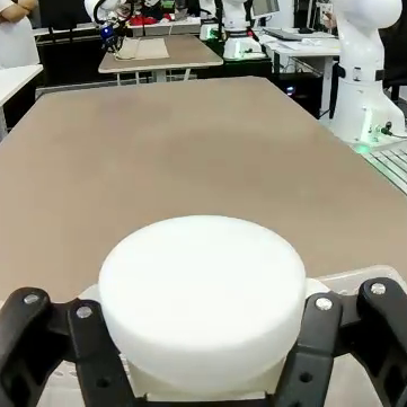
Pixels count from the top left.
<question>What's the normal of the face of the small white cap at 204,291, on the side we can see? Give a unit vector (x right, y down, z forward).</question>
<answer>x=-0.05, y=-0.84, z=-0.55</answer>
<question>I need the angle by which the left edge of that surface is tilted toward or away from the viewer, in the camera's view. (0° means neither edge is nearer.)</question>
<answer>away by 4 deg</answer>
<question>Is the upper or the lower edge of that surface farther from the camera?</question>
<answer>upper</answer>
